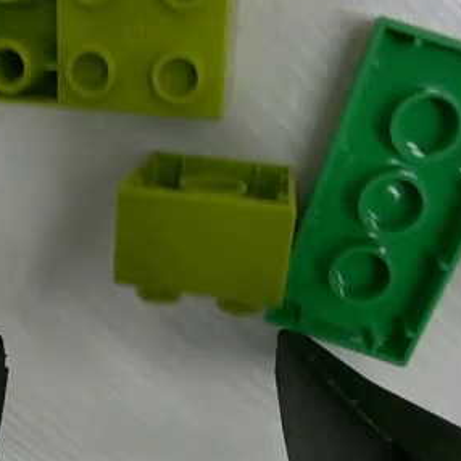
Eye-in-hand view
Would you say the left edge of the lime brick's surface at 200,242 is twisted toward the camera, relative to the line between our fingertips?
Nope
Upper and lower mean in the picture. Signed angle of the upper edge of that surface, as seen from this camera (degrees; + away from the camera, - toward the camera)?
-20
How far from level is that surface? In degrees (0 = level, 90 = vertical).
1 degree
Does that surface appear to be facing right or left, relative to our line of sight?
Left
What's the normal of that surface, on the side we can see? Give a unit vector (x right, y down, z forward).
(-0.10, 0.32, -0.94)
